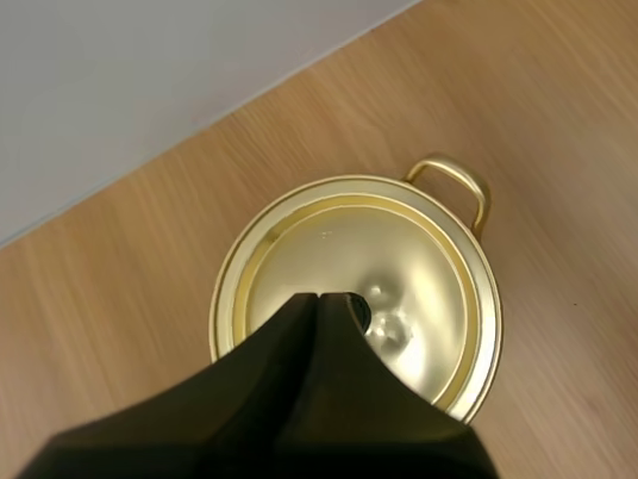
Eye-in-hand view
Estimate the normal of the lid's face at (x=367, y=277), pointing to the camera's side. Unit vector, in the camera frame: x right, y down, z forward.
[-0.20, -0.14, -0.97]
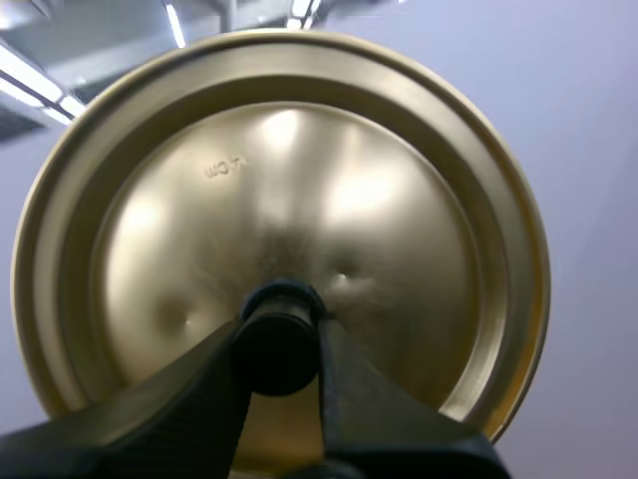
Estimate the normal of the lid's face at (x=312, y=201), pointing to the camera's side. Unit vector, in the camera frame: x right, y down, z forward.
[0.00, 0.04, -1.00]
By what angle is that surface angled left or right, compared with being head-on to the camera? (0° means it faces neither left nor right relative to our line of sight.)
left by 1 degree
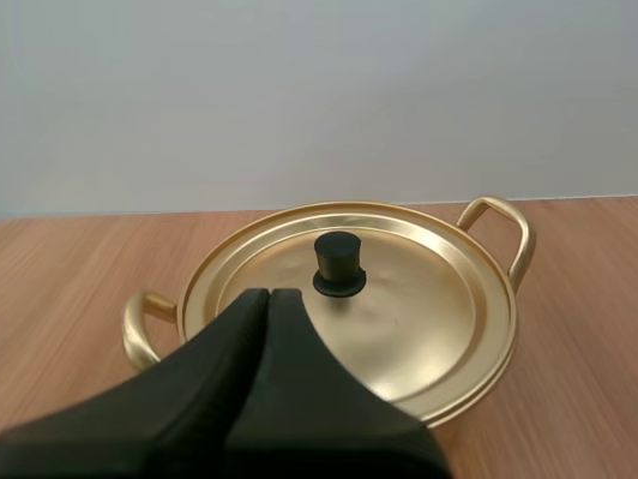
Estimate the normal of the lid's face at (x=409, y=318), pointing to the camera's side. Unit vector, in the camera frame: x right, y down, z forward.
[-0.02, -0.85, -0.53]
